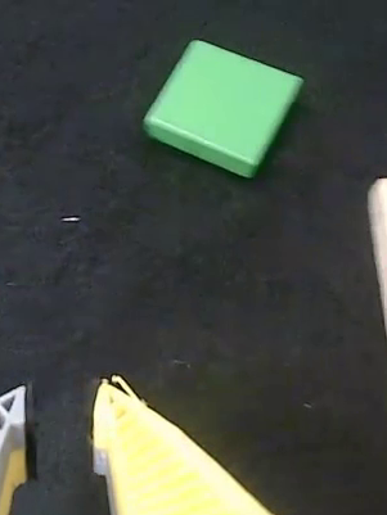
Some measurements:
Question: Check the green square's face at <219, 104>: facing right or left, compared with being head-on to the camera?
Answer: Right

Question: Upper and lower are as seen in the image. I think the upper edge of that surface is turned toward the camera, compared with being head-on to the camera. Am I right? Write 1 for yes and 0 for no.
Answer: 0

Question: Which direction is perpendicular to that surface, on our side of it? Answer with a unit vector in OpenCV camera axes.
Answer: (0.12, -0.37, -0.92)

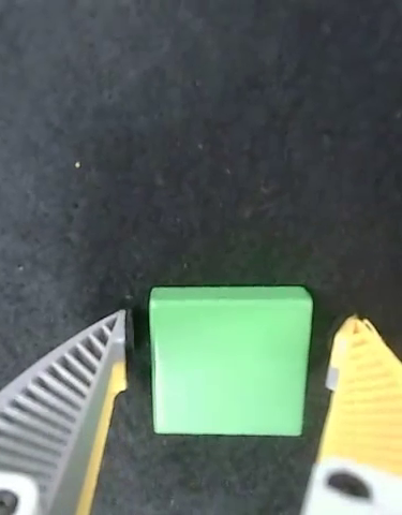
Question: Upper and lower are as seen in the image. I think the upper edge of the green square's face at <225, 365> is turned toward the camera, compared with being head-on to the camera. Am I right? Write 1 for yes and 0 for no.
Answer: 1

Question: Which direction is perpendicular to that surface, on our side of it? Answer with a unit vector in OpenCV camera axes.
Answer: (0.02, 0.31, -0.95)

